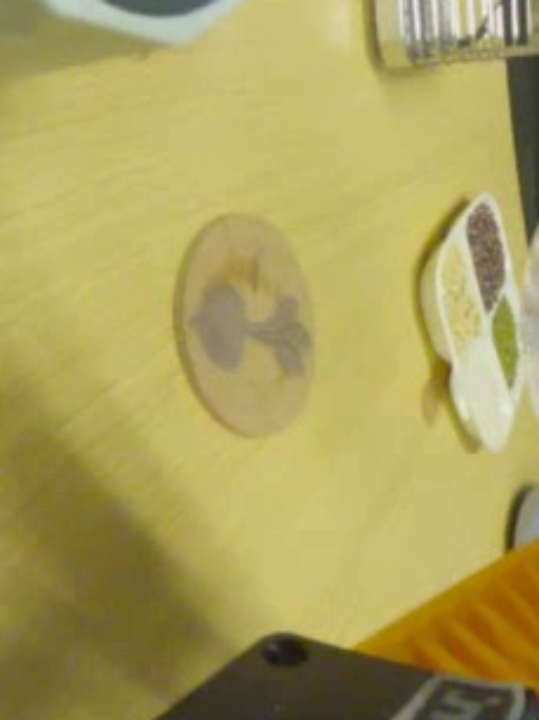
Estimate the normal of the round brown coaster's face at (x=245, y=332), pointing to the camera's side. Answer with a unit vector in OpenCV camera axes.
x=0.82, y=-0.07, z=-0.57
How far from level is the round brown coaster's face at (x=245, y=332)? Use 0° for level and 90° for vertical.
1 degree
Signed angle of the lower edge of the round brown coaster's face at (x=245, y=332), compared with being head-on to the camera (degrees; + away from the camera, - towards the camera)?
-7
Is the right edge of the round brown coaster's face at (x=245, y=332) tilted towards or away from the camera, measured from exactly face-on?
Away from the camera
